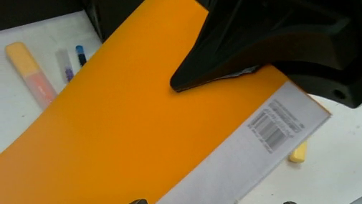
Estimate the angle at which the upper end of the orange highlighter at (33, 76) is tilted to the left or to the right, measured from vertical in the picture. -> Left by 34°
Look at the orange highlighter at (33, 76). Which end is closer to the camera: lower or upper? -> Lower
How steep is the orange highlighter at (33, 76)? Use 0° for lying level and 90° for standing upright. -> 5°
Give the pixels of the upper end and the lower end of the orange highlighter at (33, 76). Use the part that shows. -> (11, 43) and (52, 105)
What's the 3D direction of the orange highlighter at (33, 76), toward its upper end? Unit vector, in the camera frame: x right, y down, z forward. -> (-0.52, -0.84, 0.18)
